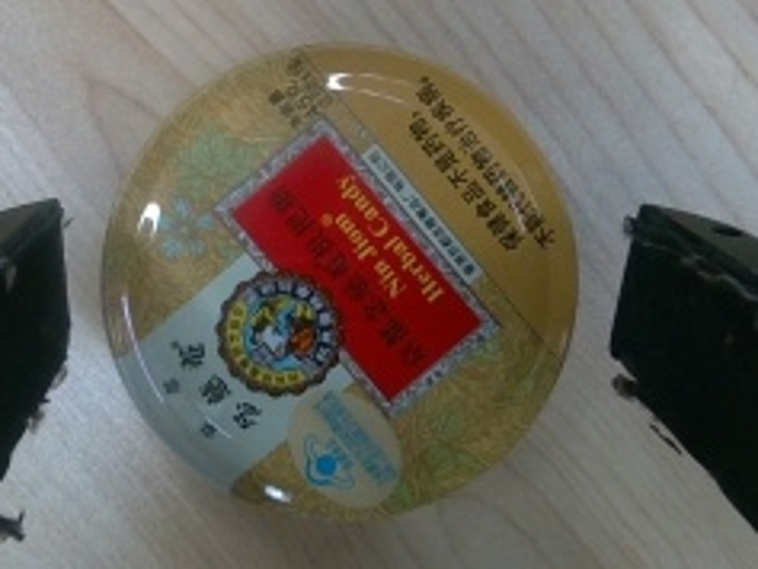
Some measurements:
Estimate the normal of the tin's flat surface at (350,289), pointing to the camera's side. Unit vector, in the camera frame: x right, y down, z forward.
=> (0.16, 0.13, -0.98)
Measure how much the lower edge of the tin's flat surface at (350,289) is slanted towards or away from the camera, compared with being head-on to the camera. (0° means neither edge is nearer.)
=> Away from the camera by 8 degrees.
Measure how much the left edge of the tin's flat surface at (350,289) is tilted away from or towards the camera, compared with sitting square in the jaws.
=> 0 degrees.
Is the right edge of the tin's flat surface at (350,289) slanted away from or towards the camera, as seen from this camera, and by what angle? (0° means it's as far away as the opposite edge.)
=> Away from the camera by 7 degrees.
